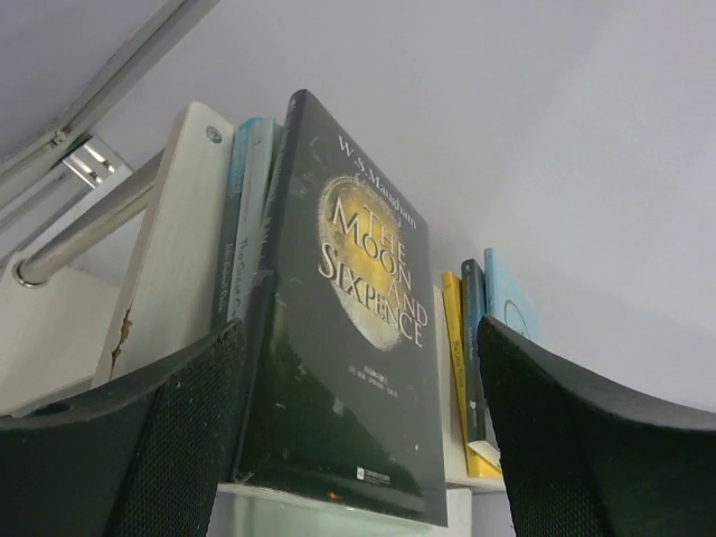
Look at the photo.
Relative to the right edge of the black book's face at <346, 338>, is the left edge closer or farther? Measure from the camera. closer
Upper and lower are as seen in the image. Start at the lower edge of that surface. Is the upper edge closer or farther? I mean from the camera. farther
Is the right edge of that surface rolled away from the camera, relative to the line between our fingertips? yes
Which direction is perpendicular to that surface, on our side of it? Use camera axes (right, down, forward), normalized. [0.80, -0.32, -0.51]
